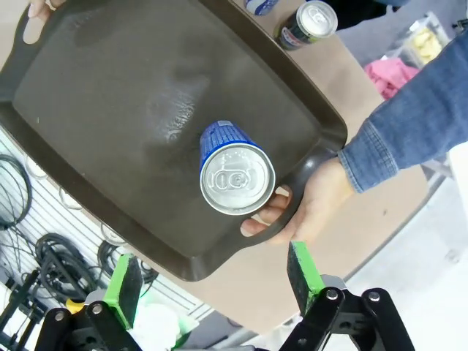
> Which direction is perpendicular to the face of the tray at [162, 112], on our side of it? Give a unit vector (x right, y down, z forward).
(0.11, 0.37, -0.92)
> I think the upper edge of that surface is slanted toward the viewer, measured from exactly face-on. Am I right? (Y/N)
Y
